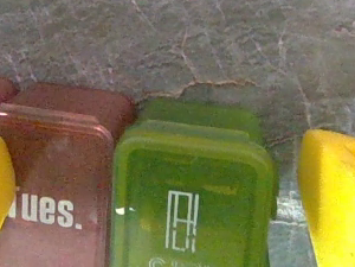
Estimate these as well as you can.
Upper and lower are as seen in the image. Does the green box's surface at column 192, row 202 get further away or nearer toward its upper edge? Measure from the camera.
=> Nearer.
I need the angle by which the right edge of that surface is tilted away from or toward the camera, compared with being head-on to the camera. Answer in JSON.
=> {"direction": "toward", "degrees": 5}
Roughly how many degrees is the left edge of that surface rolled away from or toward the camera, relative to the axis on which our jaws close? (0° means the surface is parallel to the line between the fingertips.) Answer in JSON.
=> {"direction": "away", "degrees": 9}
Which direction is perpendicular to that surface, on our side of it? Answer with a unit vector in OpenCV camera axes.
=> (-0.09, 0.40, -0.91)
